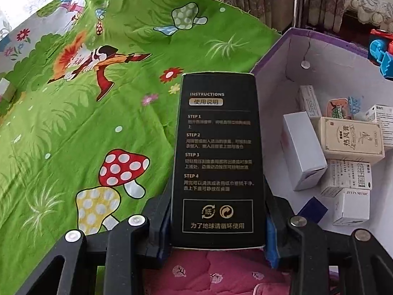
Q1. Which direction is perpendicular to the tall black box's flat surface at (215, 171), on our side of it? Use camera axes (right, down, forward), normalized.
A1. x=-0.08, y=-0.34, z=-0.94

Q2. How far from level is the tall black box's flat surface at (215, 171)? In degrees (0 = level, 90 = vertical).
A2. 13 deg.

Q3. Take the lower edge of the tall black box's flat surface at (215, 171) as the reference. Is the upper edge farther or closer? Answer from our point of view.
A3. Farther.

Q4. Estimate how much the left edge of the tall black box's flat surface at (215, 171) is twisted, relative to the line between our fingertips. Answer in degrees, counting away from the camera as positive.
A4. 1

